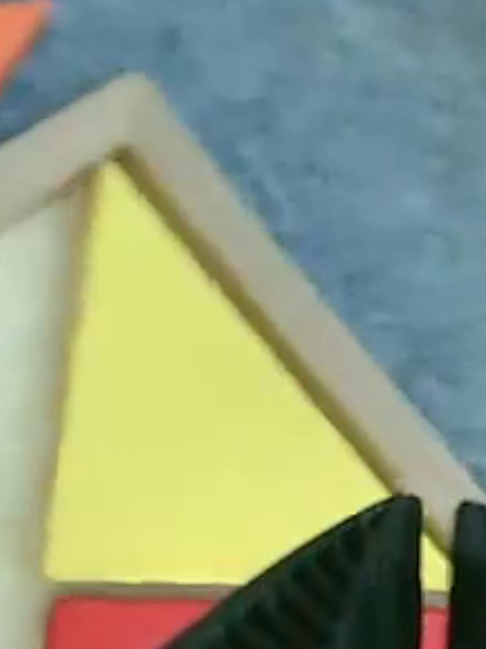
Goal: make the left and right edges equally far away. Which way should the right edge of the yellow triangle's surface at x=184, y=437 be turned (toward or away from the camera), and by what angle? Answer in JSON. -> {"turn": "toward", "degrees": 2}
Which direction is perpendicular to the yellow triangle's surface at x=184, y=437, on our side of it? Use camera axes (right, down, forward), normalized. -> [0.08, -0.21, -0.97]
